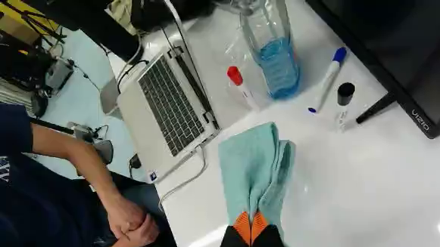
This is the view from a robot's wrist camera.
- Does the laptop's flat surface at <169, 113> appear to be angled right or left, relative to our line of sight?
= Left
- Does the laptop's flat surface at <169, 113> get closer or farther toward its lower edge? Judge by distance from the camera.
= Closer
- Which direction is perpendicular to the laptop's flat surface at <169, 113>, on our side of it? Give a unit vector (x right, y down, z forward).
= (-0.49, -0.40, -0.78)
